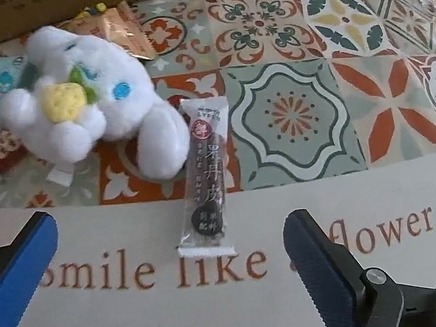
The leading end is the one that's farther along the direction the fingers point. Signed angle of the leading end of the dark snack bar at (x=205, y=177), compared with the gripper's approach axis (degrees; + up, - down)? 47
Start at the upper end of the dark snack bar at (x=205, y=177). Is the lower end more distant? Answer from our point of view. Nope
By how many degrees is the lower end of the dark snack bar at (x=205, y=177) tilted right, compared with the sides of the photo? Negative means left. -3
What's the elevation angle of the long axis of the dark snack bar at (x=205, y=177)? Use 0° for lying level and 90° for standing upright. 1 degree
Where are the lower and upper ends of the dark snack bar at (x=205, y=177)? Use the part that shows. (x=201, y=258) and (x=208, y=96)
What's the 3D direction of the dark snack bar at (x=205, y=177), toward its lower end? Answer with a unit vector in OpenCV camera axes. [-0.02, 0.93, -0.37]
